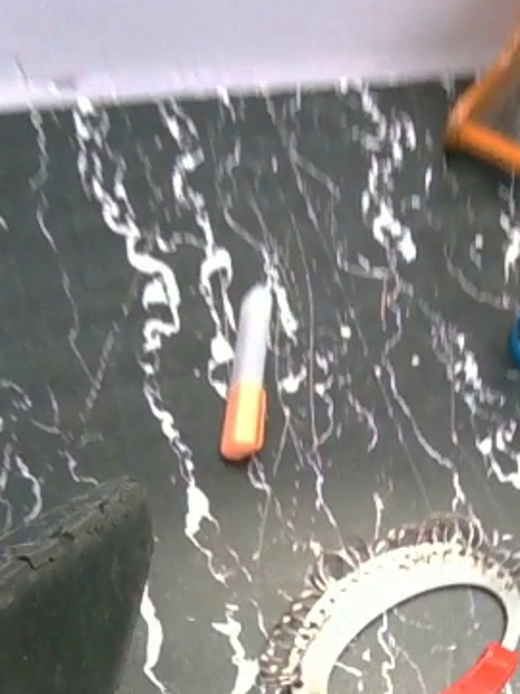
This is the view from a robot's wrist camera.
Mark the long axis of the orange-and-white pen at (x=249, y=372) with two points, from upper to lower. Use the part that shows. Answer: (x=257, y=283) and (x=241, y=460)
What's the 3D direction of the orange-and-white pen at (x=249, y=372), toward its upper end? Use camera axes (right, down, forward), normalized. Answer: x=0.07, y=-0.76, z=0.64
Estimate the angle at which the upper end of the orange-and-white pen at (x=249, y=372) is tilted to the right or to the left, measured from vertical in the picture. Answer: Right by 5 degrees
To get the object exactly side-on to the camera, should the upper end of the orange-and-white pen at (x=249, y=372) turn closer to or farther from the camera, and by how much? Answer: Turn it closer to the camera by 39 degrees
